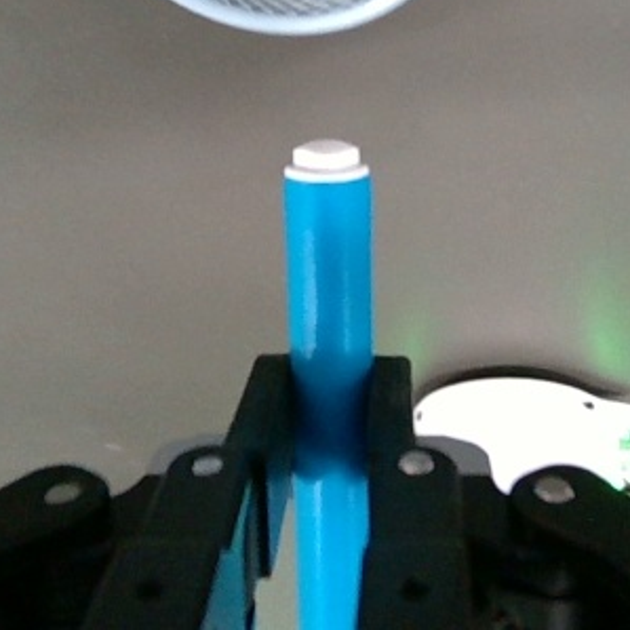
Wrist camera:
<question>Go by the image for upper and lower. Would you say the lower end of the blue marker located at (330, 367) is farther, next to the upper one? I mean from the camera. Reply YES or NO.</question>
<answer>YES</answer>
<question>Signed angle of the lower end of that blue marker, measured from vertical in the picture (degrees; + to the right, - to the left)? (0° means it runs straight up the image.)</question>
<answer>0</answer>
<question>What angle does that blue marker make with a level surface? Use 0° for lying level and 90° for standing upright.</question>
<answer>41°</answer>
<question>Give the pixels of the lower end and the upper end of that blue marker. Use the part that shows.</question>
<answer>(332, 629) and (329, 142)</answer>
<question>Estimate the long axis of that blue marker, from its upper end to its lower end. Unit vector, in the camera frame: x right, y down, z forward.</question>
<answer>(0.01, 0.94, 0.35)</answer>
